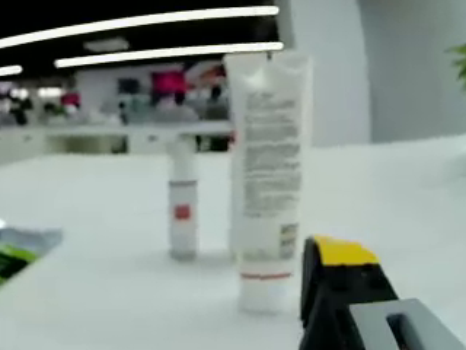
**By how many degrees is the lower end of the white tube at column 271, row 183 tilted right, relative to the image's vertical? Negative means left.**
-2

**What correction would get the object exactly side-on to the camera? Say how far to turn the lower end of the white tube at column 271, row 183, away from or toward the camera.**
turn it toward the camera by 13°

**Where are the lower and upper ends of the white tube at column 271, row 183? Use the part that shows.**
column 257, row 311 and column 267, row 52

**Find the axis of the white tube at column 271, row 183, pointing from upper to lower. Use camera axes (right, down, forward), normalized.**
x=0.00, y=0.99, z=0.16

